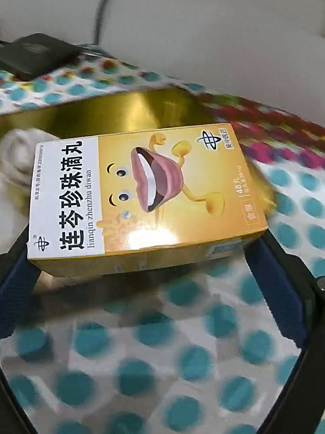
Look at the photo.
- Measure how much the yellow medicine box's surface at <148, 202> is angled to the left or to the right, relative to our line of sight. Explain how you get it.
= Normal (right, down, forward): [0.08, -0.37, -0.93]
Result: right by 2 degrees
